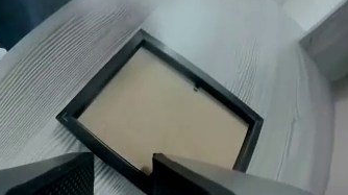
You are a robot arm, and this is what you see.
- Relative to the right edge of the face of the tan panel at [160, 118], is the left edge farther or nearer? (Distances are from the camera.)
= Nearer
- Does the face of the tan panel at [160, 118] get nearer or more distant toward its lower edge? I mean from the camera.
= Nearer
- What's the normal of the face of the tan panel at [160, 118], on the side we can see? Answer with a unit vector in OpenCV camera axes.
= [0.33, -0.30, -0.90]
